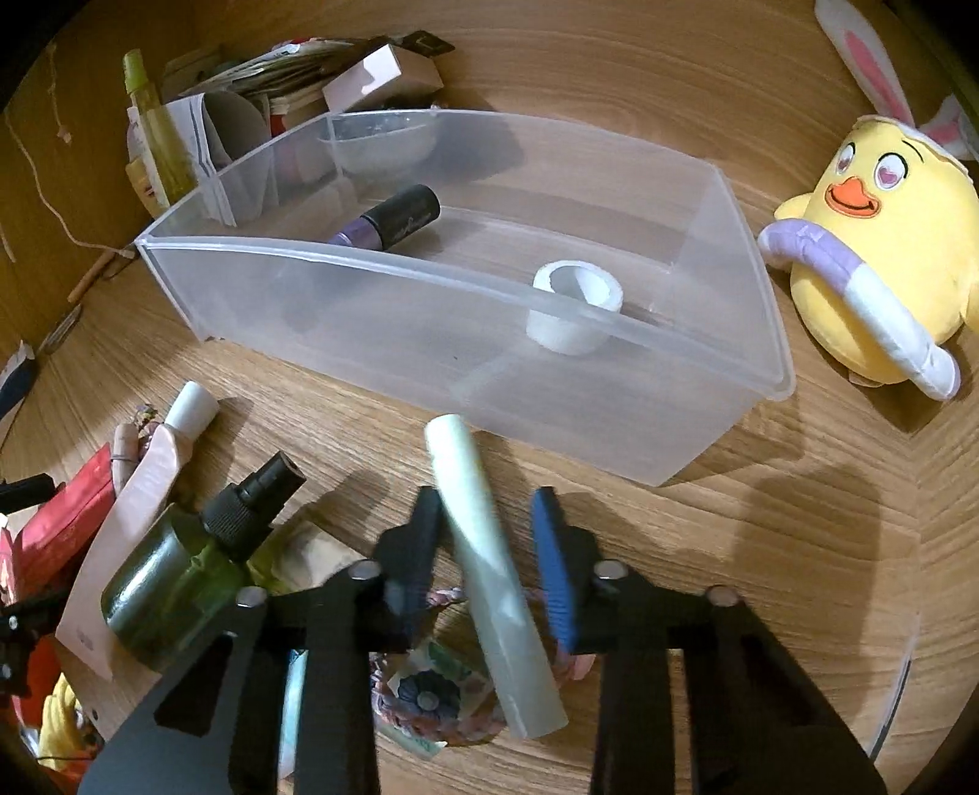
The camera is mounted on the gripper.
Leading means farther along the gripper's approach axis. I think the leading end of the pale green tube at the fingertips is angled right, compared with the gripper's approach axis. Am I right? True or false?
False.
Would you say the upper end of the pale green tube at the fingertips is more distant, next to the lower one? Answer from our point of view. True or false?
True.
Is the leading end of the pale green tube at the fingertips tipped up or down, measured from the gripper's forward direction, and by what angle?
37° up.
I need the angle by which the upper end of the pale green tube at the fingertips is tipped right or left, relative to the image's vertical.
18° left.
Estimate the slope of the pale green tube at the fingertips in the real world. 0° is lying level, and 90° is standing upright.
5°.
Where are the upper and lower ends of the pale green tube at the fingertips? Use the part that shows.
441,416 and 545,735
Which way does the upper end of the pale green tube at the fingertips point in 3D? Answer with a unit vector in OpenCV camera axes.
(-0.30, -0.75, 0.60)
